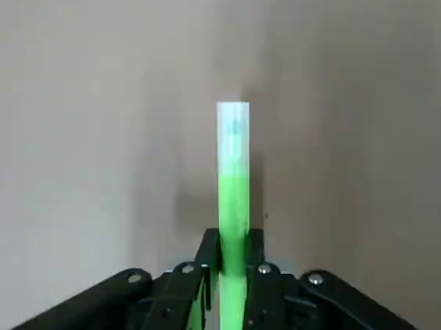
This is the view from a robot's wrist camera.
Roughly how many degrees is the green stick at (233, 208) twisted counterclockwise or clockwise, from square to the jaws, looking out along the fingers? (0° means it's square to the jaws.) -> 0°.
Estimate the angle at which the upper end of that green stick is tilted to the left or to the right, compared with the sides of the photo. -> 0°.
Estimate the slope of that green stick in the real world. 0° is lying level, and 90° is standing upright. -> 2°.
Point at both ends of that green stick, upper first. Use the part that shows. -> (233, 102) and (233, 329)
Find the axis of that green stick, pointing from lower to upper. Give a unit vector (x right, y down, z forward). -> (0.00, -1.00, -0.05)
